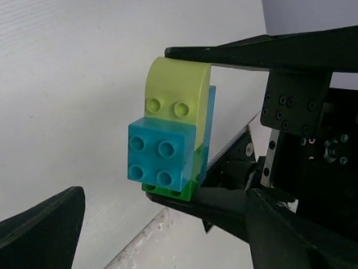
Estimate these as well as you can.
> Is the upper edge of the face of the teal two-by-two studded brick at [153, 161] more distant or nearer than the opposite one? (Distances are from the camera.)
Nearer
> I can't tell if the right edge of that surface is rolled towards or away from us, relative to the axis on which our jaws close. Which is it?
Towards
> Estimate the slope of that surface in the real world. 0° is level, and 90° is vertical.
62°
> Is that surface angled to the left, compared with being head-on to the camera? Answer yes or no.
Yes
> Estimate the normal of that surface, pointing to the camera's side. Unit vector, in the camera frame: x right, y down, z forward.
x=-0.26, y=0.19, z=-0.95
